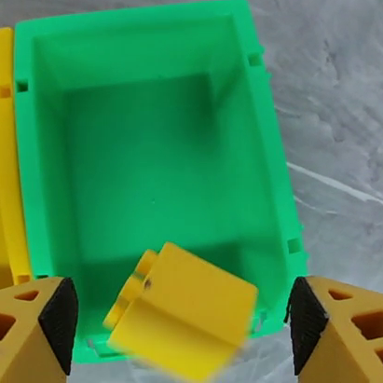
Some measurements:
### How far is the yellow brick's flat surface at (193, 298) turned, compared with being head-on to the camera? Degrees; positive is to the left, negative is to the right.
-15

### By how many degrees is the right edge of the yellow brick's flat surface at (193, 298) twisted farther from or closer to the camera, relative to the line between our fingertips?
14 degrees farther from the camera

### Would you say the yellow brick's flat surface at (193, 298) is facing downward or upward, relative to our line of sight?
upward

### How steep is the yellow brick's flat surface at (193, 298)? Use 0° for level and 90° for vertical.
26 degrees

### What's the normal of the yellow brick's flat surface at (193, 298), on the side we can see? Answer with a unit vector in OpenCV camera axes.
(0.25, -0.47, -0.85)

